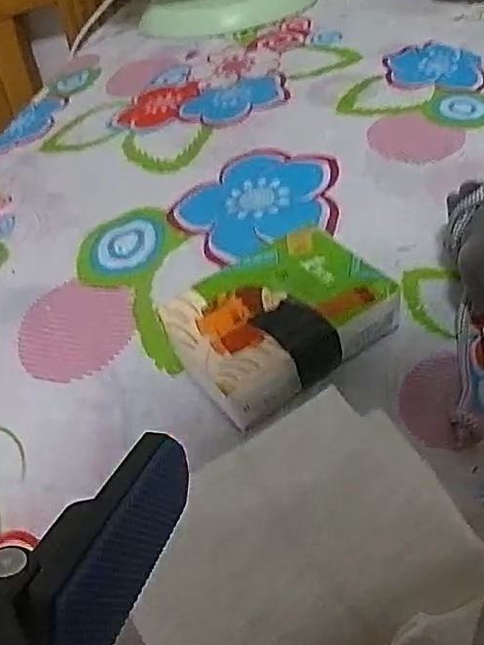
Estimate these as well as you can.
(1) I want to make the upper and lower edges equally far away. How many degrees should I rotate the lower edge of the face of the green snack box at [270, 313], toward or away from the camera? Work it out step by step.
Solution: Normal (right, down, forward): (-0.23, -0.68, -0.69)
Result: Turn it 45 degrees away from the camera
